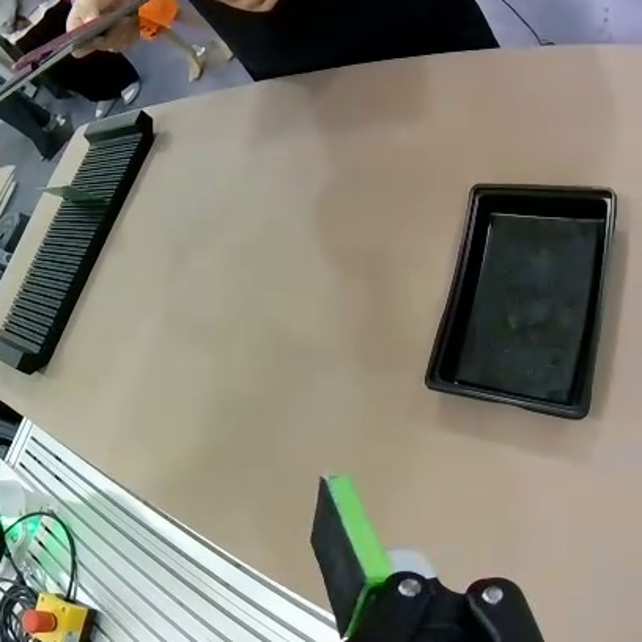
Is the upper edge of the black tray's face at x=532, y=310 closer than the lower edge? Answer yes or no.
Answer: no
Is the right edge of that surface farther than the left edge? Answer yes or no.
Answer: no
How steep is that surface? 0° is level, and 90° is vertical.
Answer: 1 degree
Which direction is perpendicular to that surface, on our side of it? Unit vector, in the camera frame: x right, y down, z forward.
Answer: x=-0.49, y=-0.40, z=-0.77
